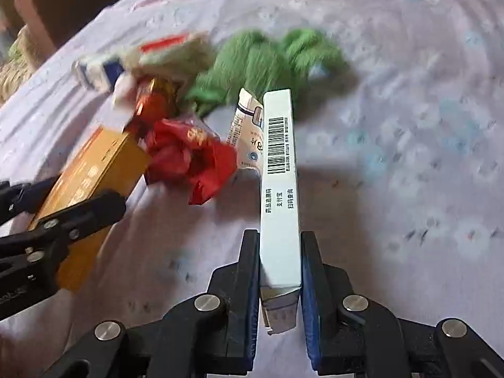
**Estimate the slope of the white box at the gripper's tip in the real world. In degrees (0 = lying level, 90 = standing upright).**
2°.

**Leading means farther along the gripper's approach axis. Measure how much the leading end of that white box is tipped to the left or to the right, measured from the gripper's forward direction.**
0°.

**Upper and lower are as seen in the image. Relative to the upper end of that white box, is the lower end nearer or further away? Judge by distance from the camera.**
Nearer.

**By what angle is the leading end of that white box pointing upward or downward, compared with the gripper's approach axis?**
Up by 33°.

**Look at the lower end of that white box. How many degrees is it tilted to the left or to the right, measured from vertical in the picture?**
Right by 1°.

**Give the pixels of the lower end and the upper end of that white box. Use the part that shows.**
(281, 333) and (277, 90)

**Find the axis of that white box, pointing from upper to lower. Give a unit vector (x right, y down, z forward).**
x=-0.04, y=0.80, z=-0.60

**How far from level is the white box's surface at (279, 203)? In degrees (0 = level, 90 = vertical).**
7°.

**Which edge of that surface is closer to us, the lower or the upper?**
Lower.

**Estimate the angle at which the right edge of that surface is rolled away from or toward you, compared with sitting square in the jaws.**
Toward by 6°.

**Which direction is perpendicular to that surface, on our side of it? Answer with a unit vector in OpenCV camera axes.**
x=-0.15, y=-0.61, z=-0.78

